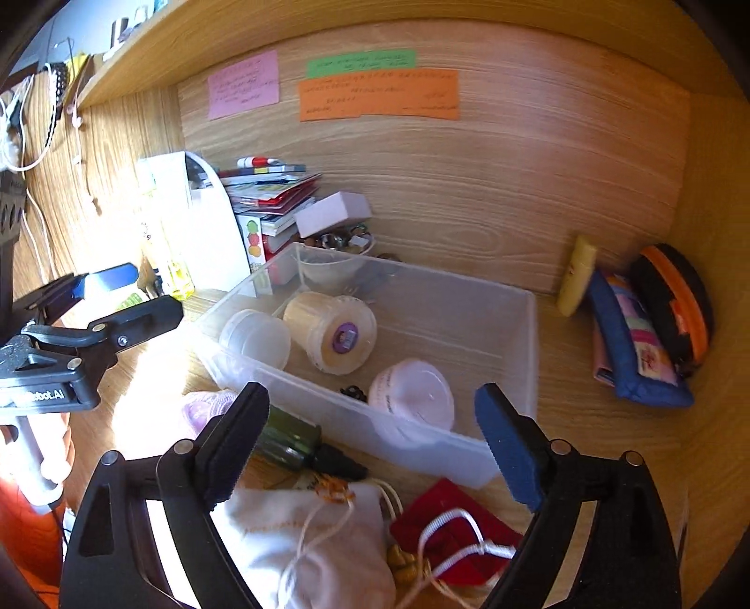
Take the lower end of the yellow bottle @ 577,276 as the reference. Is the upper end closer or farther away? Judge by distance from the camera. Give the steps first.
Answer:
Ends: upper 589,238; lower 563,314
Axis, lower to upper (right, down, forward): (-0.05, -0.80, -0.60)
Result: Closer
